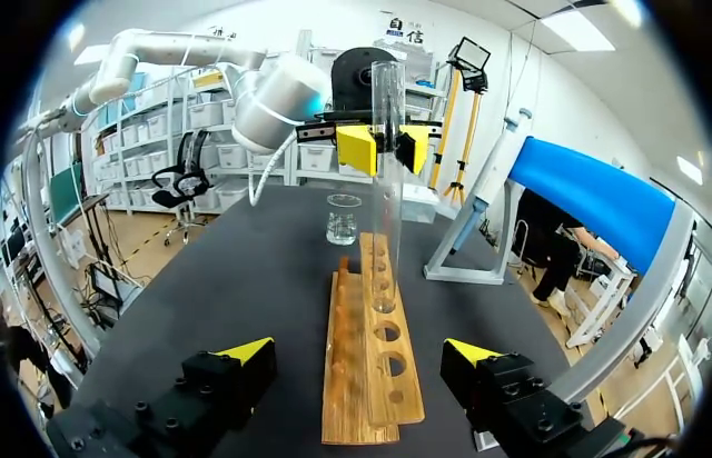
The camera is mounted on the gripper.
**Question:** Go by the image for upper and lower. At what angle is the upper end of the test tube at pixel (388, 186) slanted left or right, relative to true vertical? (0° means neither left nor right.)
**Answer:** left by 8 deg

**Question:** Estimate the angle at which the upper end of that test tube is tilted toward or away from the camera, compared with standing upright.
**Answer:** 0 deg

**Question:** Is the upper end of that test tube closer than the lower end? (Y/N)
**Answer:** Y

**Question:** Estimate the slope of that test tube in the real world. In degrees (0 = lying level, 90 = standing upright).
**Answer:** 82 deg

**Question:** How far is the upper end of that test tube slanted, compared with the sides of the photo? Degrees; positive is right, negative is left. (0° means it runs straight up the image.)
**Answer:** 1

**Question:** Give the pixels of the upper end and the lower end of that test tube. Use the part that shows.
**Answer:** (387, 61) and (383, 313)

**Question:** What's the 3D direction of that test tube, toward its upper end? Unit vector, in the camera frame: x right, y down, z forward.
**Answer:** [-0.03, -0.91, -0.41]

